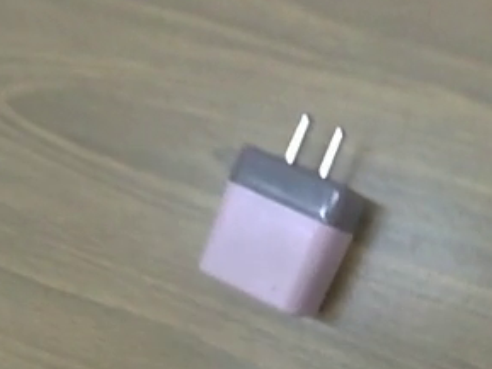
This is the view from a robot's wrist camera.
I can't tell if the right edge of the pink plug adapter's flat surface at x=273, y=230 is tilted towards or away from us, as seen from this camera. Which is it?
Towards.
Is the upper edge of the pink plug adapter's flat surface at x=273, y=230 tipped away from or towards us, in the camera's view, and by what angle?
6 degrees away.
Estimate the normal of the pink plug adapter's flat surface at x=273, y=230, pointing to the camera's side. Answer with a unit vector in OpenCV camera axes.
x=-0.41, y=-0.16, z=-0.90
